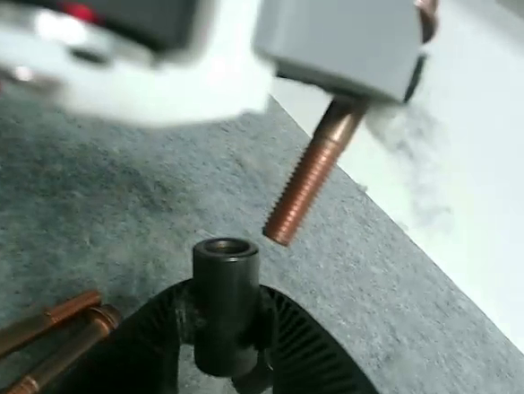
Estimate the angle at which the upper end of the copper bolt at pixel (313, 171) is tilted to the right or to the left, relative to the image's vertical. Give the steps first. Ends: upper (354, 95); lower (275, 241)
Result: 28° right
